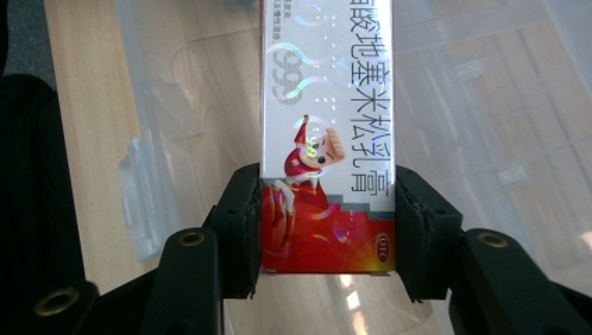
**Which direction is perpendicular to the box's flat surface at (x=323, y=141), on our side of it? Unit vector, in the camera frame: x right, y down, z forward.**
(-0.01, -0.09, -1.00)

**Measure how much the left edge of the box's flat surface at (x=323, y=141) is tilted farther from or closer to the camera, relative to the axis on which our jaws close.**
Farther by 1°.

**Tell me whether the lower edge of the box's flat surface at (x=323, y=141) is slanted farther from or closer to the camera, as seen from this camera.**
Closer.

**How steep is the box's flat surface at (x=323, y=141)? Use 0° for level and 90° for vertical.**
9°.

